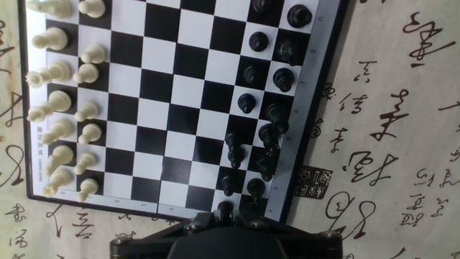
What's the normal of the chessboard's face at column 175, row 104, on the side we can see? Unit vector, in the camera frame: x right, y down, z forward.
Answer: (-0.03, 0.36, -0.93)
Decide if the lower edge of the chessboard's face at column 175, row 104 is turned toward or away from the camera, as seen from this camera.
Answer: away
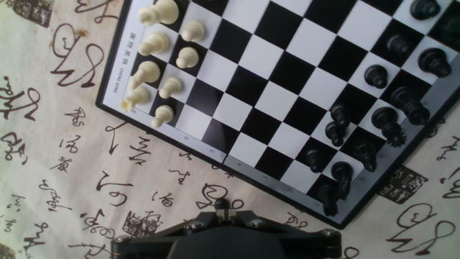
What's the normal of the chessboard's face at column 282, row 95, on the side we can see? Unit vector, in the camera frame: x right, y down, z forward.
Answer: (-0.20, 0.43, -0.88)
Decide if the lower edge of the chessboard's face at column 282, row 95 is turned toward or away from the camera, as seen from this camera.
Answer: away
